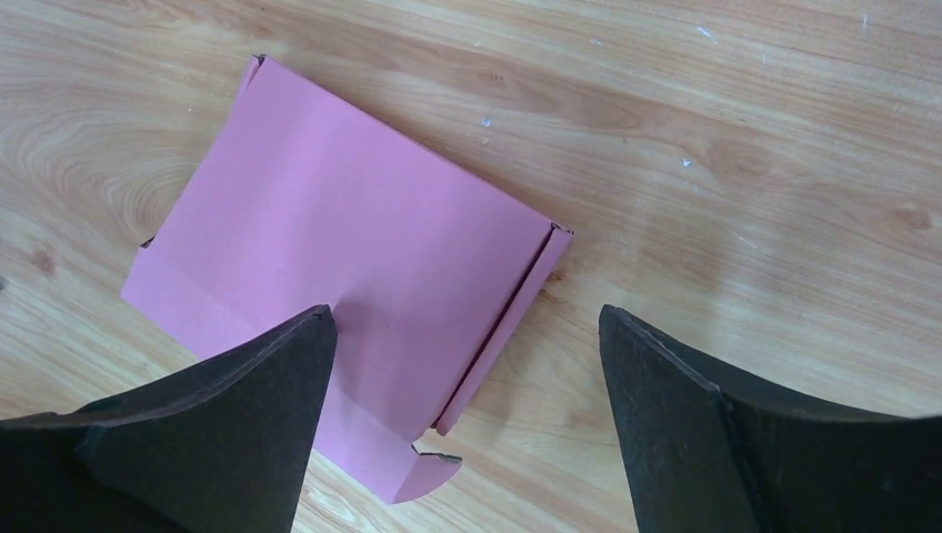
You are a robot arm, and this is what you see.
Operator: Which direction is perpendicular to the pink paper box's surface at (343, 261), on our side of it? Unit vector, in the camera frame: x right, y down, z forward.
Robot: (-0.18, -0.07, -0.98)
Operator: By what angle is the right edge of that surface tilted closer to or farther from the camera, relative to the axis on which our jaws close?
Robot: 10° closer to the camera
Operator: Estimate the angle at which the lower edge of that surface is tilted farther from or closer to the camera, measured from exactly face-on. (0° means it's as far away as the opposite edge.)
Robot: 5° closer to the camera
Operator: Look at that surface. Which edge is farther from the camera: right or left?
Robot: the left edge
